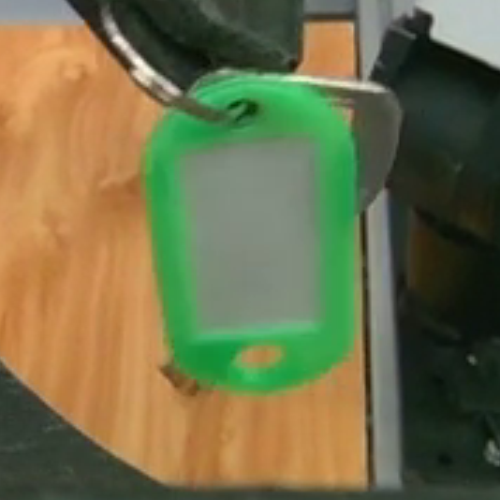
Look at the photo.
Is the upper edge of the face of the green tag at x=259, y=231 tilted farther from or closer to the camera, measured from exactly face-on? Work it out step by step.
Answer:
Normal (right, down, forward): x=-0.03, y=0.46, z=-0.89
Result: Closer to the camera
